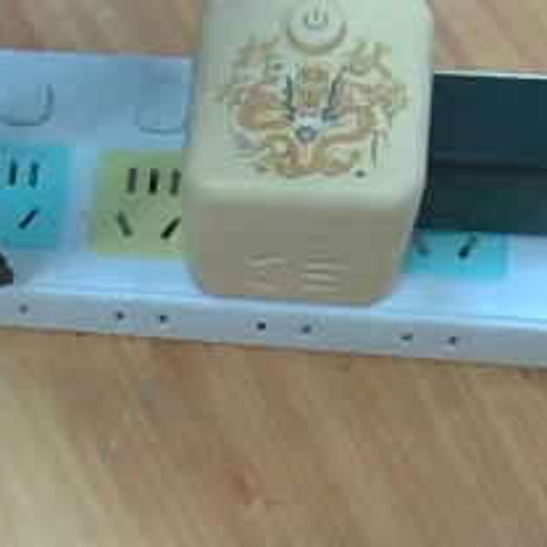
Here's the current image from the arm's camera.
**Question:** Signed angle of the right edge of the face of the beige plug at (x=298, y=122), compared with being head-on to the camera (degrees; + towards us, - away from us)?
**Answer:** -3

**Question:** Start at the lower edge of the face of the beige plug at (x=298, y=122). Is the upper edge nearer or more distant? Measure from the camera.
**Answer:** More distant

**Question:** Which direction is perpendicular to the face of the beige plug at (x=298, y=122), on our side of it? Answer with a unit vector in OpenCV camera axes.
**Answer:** (0.03, -0.43, -0.90)

